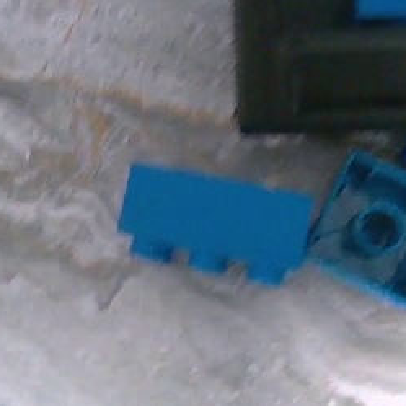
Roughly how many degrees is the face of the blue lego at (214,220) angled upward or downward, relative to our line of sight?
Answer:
Up by 6 degrees.
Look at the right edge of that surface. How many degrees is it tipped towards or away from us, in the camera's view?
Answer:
Towards by 4 degrees.
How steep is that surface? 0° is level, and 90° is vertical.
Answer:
1 degree.
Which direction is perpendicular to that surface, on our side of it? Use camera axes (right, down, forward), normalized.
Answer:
x=-0.08, y=-0.14, z=-0.99
